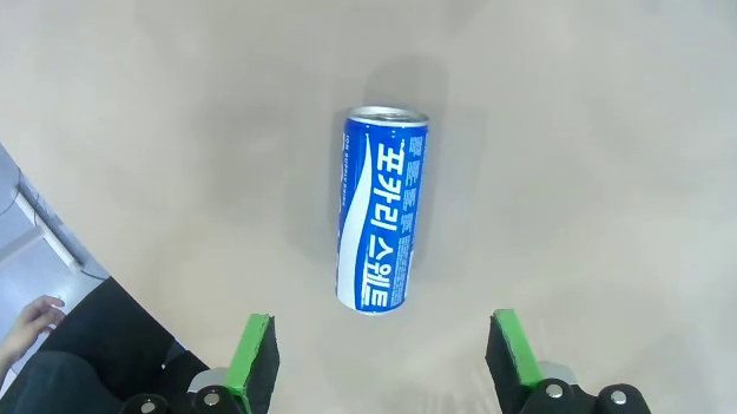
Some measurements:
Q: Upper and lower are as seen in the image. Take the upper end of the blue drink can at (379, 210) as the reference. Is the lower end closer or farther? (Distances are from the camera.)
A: Farther
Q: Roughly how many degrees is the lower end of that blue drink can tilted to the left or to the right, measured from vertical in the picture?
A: To the left by 5 deg
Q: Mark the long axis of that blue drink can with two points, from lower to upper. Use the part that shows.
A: (369, 313) and (388, 107)
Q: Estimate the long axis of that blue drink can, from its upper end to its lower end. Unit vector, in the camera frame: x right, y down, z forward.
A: x=-0.08, y=0.94, z=0.34
